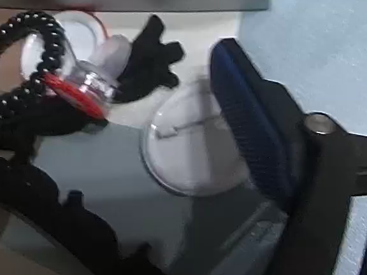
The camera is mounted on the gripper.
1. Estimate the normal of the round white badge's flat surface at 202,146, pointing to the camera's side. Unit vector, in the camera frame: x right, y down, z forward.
(-0.20, -0.20, -0.96)
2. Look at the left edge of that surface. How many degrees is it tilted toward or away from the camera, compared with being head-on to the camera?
9° away from the camera
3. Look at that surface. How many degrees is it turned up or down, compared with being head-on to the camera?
10° up
